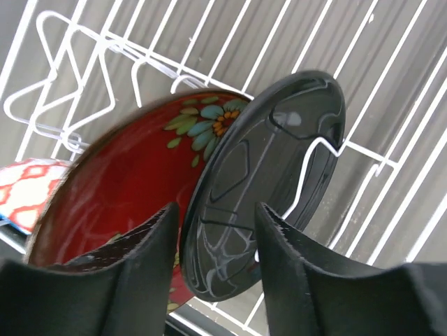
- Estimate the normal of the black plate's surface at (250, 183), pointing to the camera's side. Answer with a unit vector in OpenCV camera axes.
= (0.65, 0.37, -0.66)
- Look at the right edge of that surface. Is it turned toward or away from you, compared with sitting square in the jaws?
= away from me
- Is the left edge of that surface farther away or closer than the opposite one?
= closer
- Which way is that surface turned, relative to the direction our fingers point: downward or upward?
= upward
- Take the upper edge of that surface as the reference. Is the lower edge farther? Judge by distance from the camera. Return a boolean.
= true
